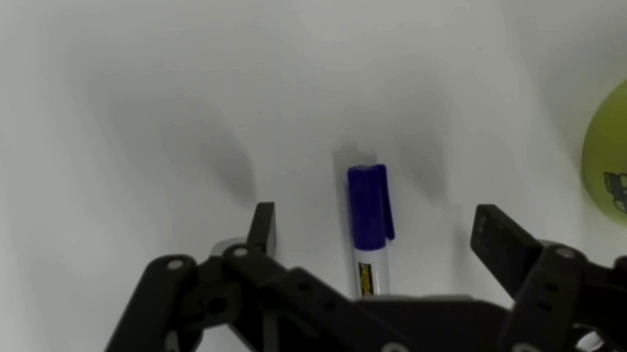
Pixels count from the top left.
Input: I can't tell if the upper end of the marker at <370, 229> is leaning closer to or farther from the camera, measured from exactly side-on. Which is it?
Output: closer
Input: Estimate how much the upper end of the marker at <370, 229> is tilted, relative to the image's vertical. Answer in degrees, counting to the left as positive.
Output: 2
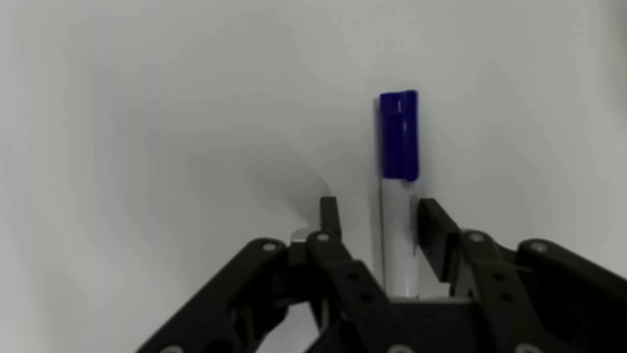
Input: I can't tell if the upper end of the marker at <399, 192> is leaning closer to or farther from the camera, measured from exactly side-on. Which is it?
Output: closer
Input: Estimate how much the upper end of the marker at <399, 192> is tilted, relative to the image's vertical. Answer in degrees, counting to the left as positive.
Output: 0
